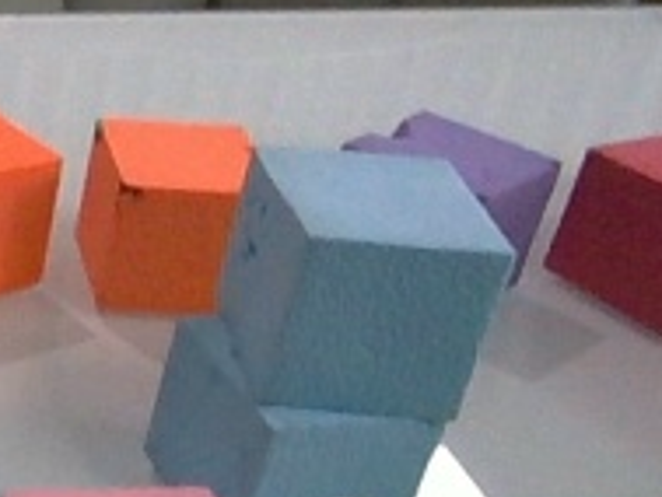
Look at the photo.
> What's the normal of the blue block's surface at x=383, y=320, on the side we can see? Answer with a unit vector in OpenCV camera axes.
x=0.24, y=0.51, z=-0.82
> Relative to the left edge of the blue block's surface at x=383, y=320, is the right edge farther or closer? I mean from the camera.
farther
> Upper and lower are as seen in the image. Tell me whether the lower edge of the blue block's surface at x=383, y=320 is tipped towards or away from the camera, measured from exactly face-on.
away from the camera
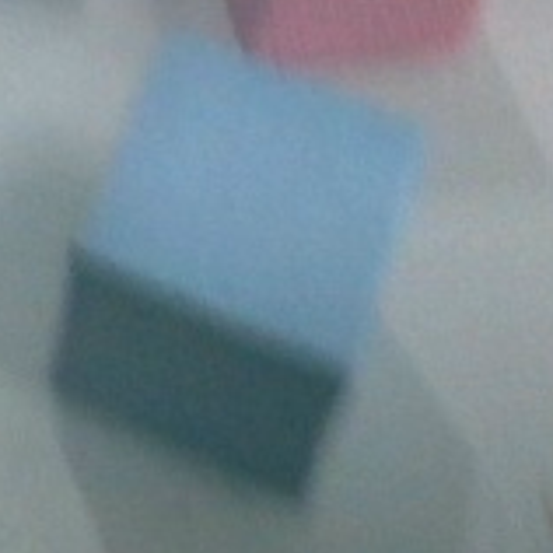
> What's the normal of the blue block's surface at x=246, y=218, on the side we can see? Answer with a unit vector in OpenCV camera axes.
x=0.20, y=-0.49, z=-0.85
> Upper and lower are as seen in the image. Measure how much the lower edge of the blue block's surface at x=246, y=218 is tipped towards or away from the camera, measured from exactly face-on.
32 degrees towards the camera
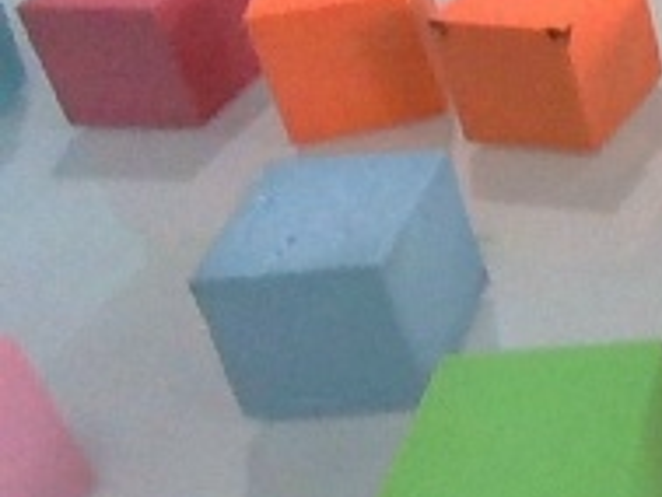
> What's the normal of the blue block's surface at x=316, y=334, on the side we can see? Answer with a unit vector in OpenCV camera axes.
x=-0.27, y=0.65, z=-0.71
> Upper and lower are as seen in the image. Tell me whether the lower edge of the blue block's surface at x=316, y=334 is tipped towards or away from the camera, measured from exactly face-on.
away from the camera
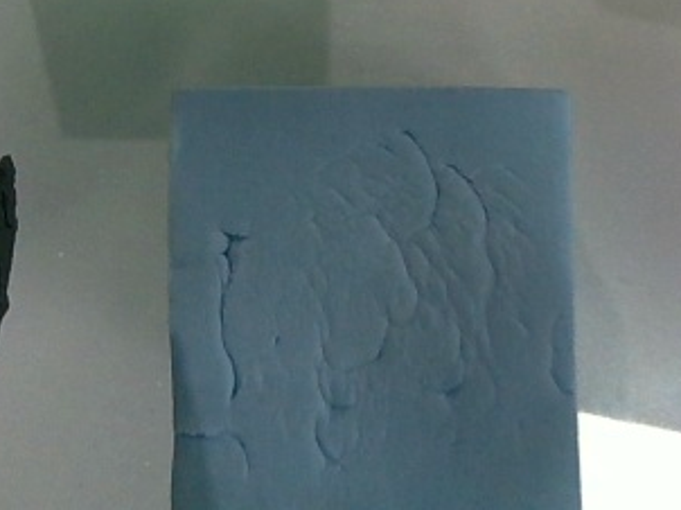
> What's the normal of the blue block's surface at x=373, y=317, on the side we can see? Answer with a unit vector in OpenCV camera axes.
x=-0.05, y=0.10, z=-0.99
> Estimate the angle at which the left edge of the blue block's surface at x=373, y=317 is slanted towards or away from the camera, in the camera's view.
1 degree away from the camera
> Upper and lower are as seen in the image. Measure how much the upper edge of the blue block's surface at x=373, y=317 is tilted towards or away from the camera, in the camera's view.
9 degrees towards the camera
